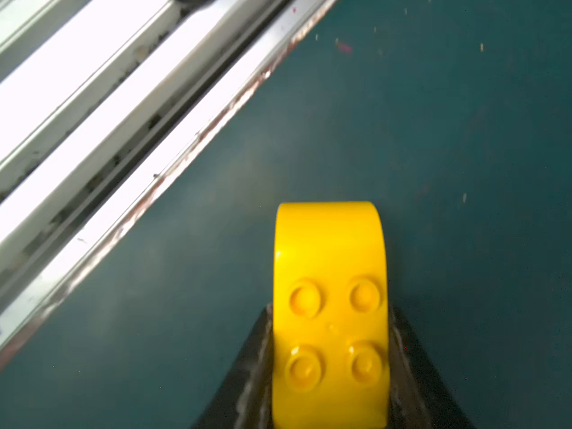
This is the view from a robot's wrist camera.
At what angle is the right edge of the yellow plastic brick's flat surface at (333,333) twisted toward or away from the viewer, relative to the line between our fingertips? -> 4° away
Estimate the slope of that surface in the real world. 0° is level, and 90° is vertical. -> 2°
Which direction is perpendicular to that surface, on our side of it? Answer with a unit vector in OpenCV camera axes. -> [-0.04, -0.02, -1.00]
